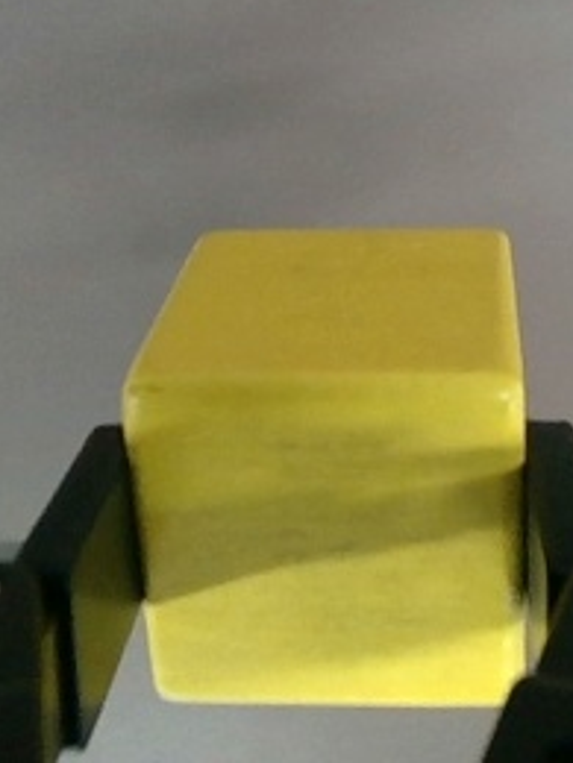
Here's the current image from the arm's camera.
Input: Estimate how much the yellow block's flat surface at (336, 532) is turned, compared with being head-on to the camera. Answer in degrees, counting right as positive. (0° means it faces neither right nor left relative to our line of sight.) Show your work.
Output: Normal (right, down, forward): (-0.15, 0.47, -0.87)
Result: -8
